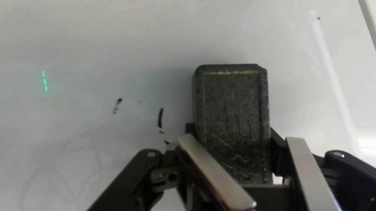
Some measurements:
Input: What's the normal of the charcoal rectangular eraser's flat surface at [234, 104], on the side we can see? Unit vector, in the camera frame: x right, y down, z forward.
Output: (0.04, -0.08, -1.00)
